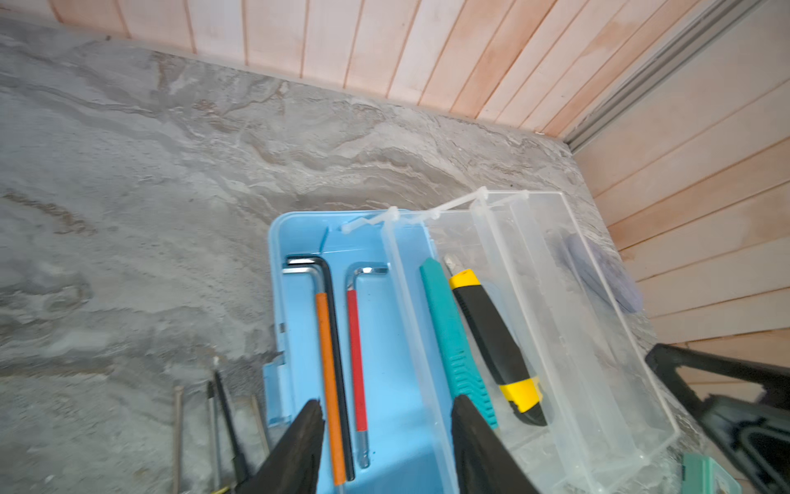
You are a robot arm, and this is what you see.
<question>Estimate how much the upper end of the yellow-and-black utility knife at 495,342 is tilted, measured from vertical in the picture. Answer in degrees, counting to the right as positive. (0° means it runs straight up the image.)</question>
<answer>-26</answer>
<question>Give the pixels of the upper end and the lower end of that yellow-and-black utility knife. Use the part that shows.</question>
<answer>461,272 and 537,428</answer>
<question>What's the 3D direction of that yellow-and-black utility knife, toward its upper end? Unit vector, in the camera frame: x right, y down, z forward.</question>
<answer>x=-0.40, y=-0.86, z=0.32</answer>
